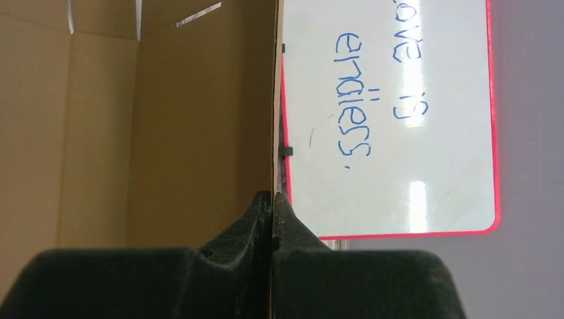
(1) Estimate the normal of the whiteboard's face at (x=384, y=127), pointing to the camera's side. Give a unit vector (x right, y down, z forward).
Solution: (-0.11, 0.02, -0.99)
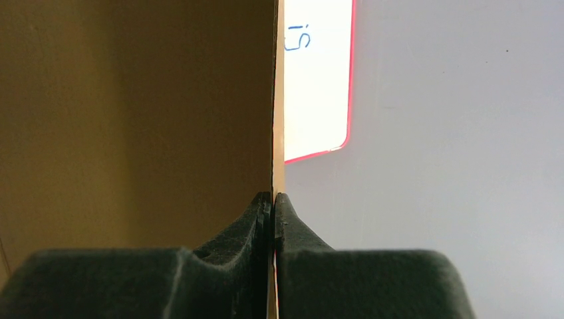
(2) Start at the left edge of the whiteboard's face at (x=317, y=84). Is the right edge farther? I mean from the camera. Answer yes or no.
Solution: Yes
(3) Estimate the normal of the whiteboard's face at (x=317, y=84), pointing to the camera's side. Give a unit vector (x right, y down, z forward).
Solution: (0.53, 0.28, -0.80)
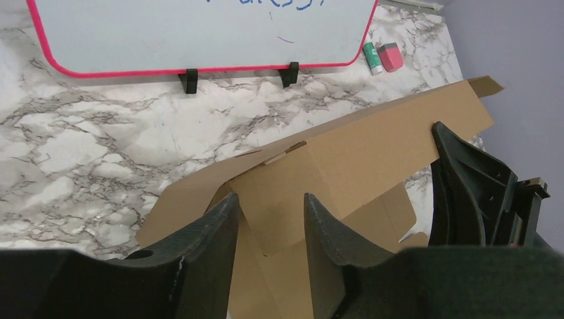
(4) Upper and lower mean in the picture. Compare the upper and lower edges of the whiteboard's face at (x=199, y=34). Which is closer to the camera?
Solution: Upper
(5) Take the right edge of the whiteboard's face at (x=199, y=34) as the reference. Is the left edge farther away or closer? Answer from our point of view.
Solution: Closer
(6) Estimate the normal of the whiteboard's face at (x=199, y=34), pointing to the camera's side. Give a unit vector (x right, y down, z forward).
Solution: (0.52, 0.59, -0.62)
